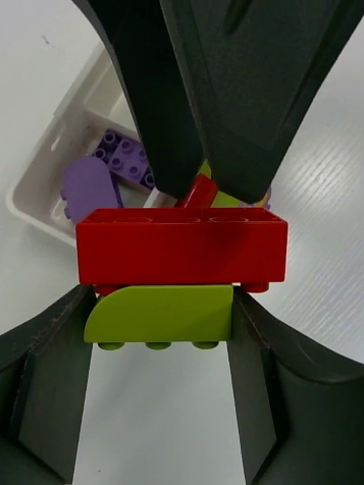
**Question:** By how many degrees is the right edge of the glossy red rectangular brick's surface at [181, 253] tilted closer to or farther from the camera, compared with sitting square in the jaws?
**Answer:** 1 degree farther

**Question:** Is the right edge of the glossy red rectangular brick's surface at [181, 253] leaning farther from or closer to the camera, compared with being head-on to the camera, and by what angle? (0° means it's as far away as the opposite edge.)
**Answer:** 2 degrees farther

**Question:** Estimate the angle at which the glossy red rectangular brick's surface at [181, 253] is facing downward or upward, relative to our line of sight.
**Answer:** 10 degrees down

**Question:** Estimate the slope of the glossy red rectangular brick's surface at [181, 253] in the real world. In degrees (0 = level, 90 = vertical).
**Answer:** 22 degrees

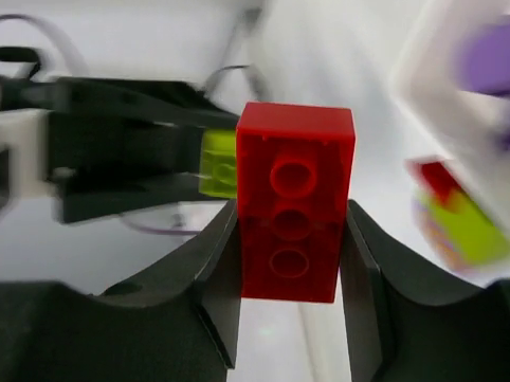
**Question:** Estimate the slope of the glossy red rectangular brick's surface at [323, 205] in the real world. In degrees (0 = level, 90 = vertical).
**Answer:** 64 degrees

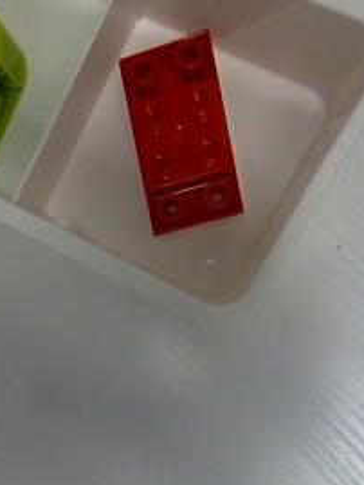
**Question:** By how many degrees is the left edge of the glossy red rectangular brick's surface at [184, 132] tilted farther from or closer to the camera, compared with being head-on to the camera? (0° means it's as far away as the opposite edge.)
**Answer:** 5 degrees farther

